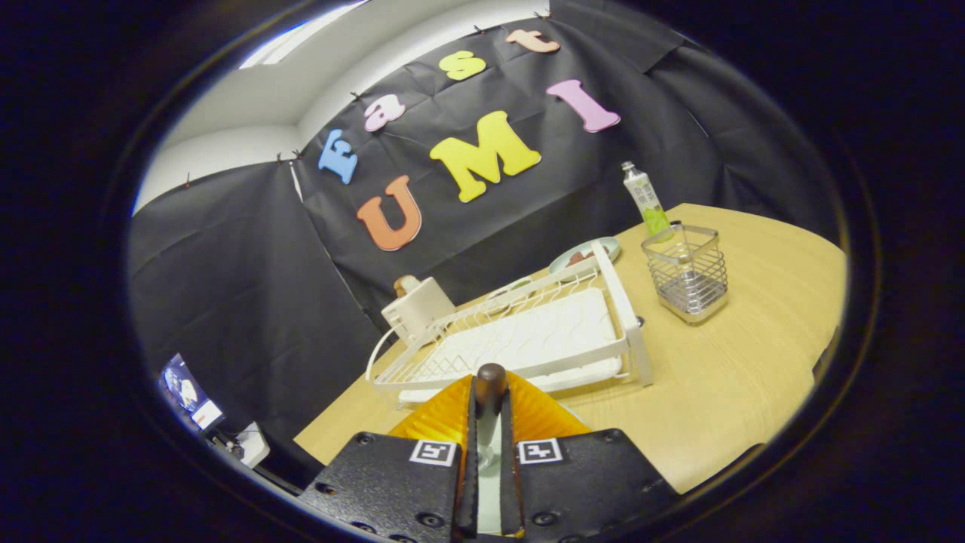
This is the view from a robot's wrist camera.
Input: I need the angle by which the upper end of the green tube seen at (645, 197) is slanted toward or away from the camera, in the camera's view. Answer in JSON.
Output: {"direction": "toward", "degrees": 3}
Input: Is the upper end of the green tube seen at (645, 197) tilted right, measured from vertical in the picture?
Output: Nope.
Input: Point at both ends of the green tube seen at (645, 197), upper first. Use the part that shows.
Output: (626, 161) and (661, 233)
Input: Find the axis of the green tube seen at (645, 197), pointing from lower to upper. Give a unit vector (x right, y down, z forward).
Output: (-0.44, -0.89, -0.10)
